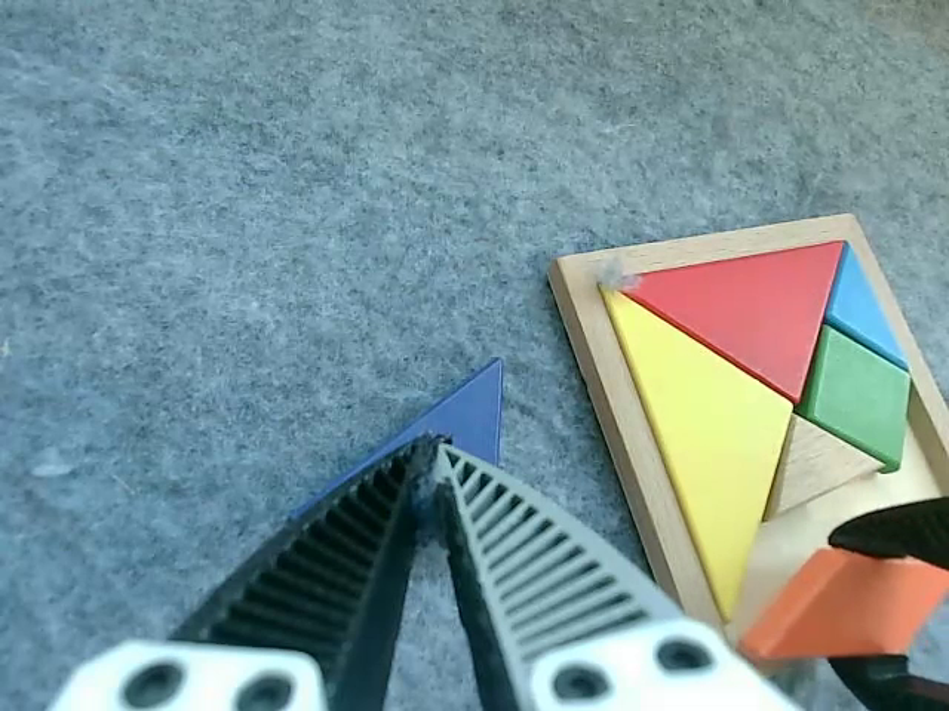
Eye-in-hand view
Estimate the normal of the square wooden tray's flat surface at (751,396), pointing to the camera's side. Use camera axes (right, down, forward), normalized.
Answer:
[0.25, -0.32, -0.91]
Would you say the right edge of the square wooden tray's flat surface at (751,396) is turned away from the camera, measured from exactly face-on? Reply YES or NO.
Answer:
YES
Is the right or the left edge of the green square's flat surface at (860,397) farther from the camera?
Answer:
right
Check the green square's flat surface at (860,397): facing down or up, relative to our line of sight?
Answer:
up
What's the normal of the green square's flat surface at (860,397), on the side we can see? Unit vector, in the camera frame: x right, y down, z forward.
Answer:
[0.30, -0.33, -0.89]
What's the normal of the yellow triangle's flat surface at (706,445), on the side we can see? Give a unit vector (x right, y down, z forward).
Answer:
[0.26, -0.31, -0.91]
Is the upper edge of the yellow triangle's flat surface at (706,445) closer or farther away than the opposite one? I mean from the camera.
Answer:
farther away
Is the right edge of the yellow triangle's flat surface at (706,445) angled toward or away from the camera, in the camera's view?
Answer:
away
